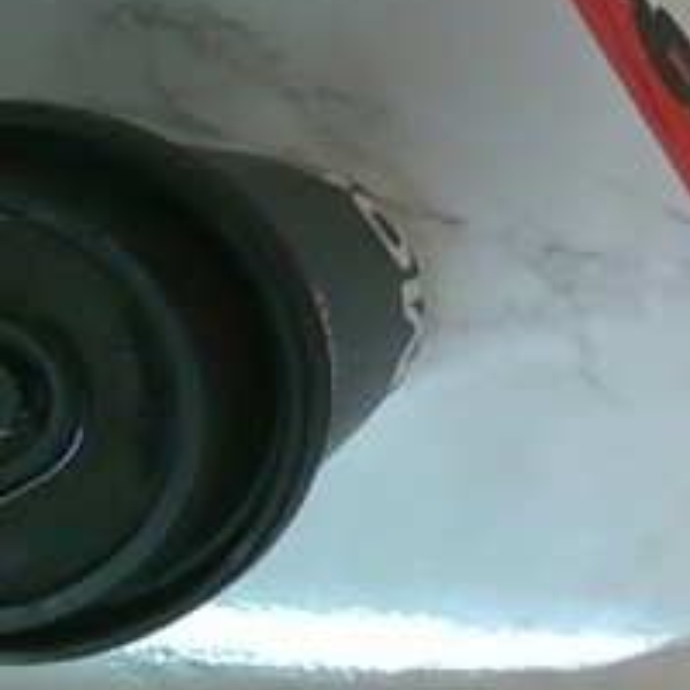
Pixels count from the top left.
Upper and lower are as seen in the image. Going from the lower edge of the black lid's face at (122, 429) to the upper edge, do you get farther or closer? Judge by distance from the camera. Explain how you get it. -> Normal (right, down, forward): [-0.32, 0.16, -0.93]
Result: closer
